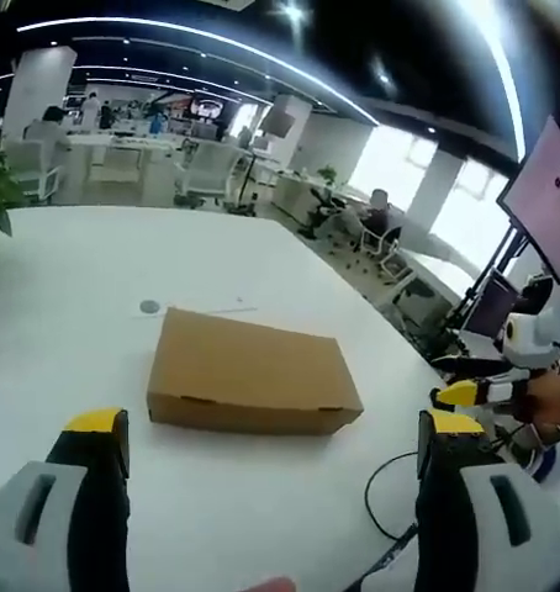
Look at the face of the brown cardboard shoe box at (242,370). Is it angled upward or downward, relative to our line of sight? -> Upward.
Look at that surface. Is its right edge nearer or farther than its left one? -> Farther.
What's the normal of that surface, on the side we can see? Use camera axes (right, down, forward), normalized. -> x=0.36, y=-0.78, z=-0.51
